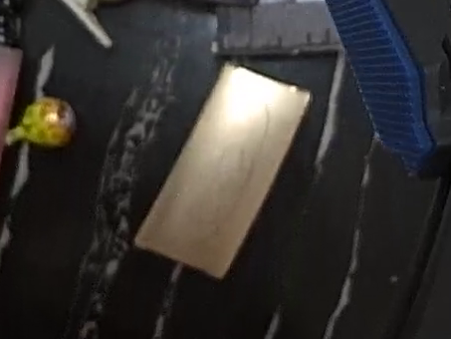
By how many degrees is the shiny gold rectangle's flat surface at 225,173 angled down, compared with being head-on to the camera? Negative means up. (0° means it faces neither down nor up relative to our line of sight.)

3

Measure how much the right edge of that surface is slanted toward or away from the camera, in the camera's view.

toward the camera by 3°

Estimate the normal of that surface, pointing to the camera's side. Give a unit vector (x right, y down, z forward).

[-0.06, 0.05, -1.00]

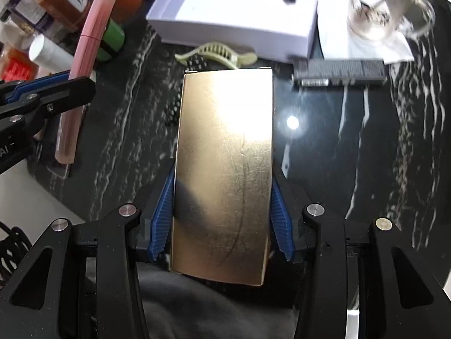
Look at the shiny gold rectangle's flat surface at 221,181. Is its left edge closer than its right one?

no

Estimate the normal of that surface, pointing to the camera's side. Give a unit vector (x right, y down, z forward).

[-0.22, -0.05, -0.97]

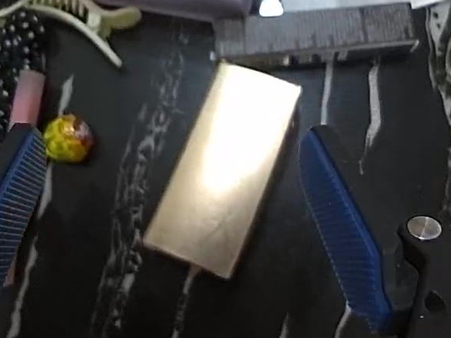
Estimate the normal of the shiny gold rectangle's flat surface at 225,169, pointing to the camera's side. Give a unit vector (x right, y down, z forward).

[-0.10, -0.14, -0.99]

